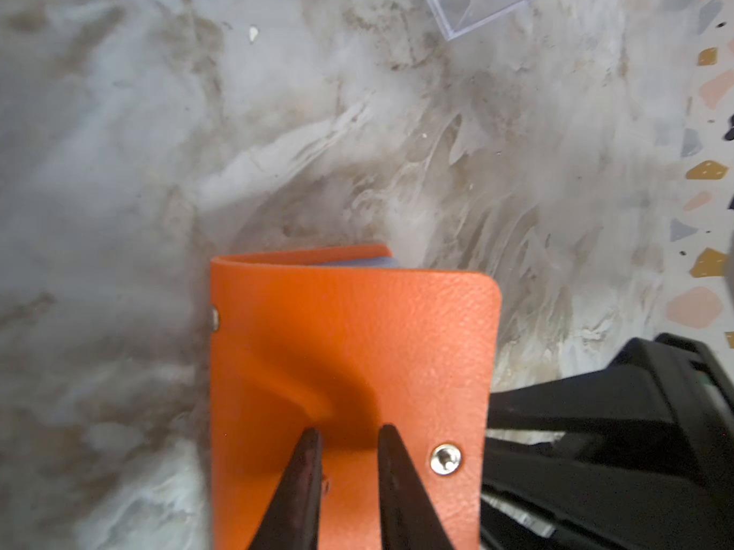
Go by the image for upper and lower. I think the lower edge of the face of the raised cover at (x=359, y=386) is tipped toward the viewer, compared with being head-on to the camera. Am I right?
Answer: No
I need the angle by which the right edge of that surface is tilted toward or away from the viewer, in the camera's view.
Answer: 5 degrees away from the viewer
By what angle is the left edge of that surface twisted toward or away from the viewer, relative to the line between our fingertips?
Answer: 2 degrees toward the viewer
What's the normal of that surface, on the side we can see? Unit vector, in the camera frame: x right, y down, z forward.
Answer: [0.10, 0.25, -0.96]
